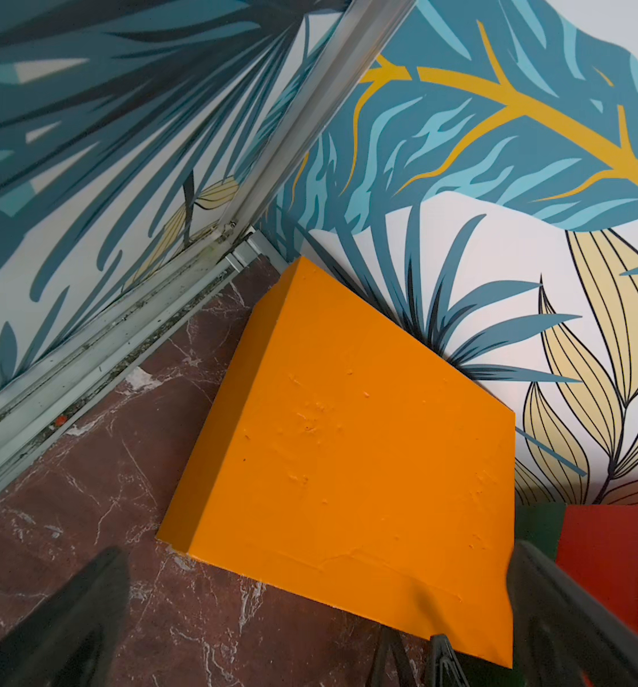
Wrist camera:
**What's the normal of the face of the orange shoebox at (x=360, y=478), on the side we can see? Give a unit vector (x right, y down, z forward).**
x=0.55, y=-0.29, z=-0.78

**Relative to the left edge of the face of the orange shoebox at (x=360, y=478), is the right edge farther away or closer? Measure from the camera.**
farther away

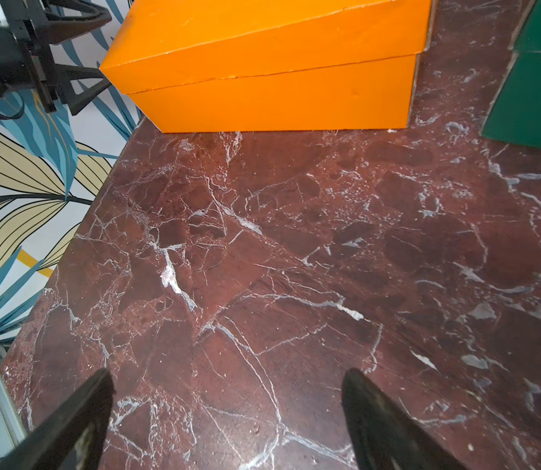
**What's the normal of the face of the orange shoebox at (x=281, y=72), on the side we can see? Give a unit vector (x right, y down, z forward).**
x=-0.30, y=0.92, z=-0.24

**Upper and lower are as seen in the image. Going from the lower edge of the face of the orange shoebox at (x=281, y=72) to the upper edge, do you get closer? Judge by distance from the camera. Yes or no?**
yes

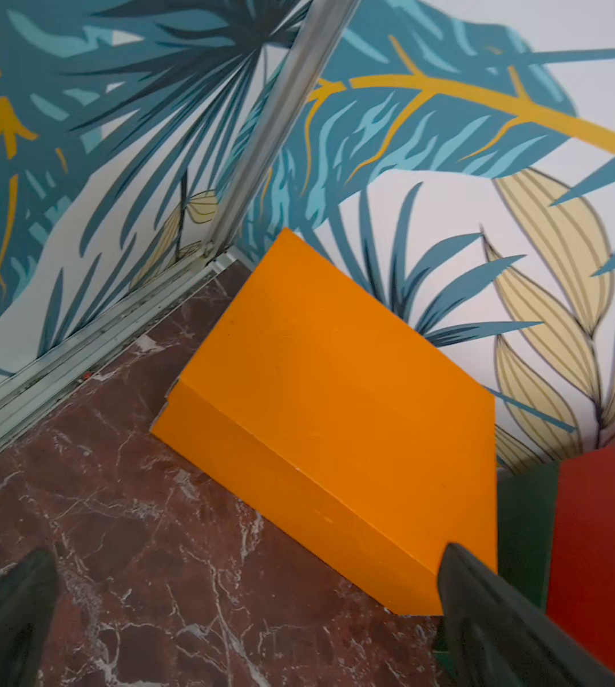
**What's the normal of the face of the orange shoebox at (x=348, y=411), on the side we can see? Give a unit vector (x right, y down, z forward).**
x=0.54, y=-0.49, z=-0.68

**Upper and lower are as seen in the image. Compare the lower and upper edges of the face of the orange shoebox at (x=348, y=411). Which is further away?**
the upper edge

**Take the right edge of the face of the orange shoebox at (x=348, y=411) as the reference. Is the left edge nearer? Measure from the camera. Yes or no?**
yes

